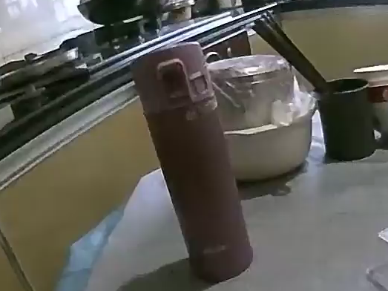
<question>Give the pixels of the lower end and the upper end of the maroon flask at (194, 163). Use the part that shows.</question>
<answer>(227, 278) and (161, 48)</answer>
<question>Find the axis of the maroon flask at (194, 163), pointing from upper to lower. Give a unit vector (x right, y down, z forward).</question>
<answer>[0.25, 0.91, 0.34]</answer>
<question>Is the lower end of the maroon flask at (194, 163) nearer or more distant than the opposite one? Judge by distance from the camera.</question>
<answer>more distant</answer>
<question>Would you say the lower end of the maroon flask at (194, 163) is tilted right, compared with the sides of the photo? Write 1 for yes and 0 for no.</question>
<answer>1</answer>
